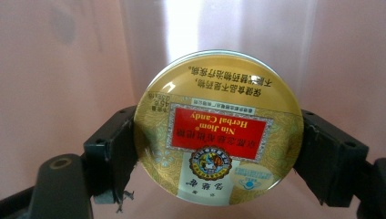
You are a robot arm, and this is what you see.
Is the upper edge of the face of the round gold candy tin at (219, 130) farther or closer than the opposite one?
closer

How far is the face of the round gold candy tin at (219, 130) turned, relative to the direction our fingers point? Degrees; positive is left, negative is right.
4

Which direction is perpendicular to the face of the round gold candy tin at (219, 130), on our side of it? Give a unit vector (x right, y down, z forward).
x=-0.06, y=0.30, z=-0.95

